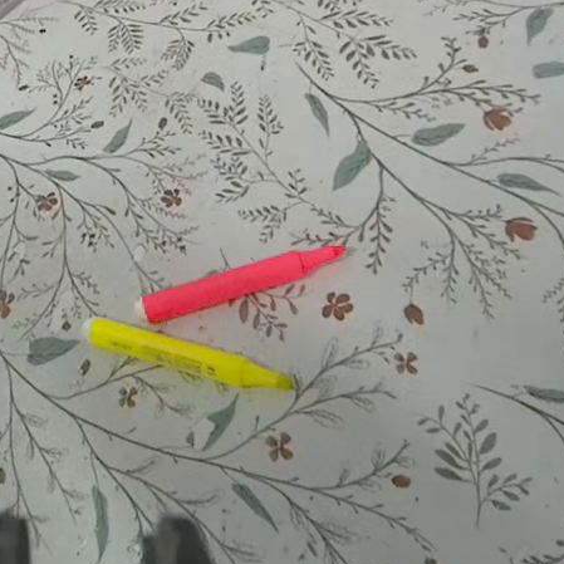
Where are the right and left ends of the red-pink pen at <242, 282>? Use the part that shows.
<345, 250> and <142, 312>
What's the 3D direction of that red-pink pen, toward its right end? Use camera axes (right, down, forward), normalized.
[0.95, -0.29, 0.04]
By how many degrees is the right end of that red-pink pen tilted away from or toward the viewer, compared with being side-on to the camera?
0°
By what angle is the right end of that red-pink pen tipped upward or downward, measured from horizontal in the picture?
17° up
